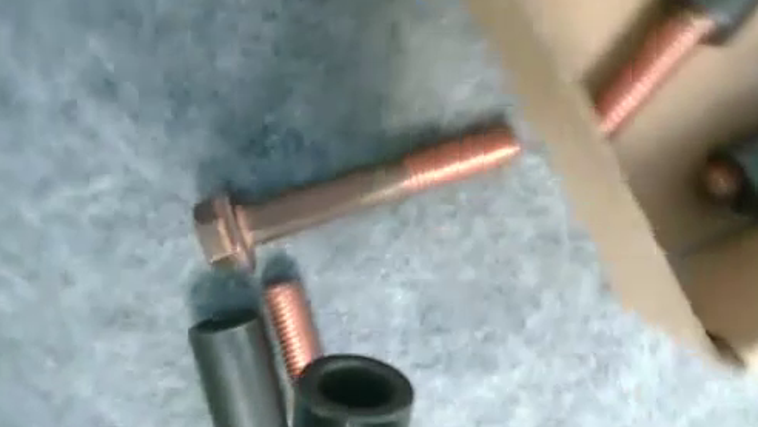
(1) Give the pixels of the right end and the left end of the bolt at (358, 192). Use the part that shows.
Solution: (520, 141) and (199, 242)
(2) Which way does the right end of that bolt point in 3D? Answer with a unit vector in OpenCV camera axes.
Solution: x=0.95, y=-0.30, z=0.14
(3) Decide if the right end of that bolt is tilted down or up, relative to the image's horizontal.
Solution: Up.
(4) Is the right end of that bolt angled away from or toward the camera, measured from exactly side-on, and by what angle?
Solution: 7 degrees away.
